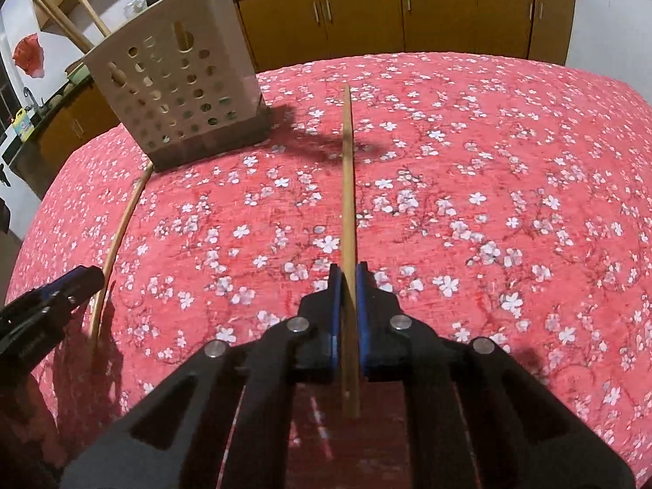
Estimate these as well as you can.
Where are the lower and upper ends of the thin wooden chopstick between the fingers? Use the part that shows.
(351,418) and (347,84)

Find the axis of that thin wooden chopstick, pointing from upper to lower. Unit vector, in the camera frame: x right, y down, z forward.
x=-0.04, y=0.86, z=-0.51

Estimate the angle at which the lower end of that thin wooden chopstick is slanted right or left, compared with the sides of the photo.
Right by 1°

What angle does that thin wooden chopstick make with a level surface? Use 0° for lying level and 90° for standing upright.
1°

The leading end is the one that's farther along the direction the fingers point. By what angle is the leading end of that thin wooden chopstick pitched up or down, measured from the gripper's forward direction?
Up by 36°

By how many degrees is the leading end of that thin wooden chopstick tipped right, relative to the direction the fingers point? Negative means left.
-1

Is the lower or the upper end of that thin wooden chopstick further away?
The upper end

